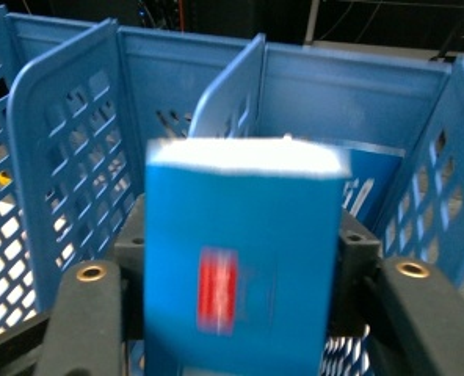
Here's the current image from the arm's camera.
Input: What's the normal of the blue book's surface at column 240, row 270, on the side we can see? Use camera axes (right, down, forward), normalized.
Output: (-0.05, 0.12, -0.99)
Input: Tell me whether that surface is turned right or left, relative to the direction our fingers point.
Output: Left
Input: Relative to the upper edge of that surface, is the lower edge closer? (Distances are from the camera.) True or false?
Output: False
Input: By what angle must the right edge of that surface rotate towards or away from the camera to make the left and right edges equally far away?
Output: Turn it away from the camera by 2°
